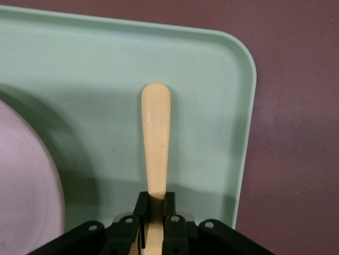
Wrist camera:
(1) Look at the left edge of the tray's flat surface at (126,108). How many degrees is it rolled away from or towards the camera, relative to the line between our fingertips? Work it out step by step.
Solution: Normal (right, down, forward): x=-0.01, y=0.08, z=-1.00
Line between the fingertips: x=1.00, y=-0.01, z=0.00
Result: 1° away
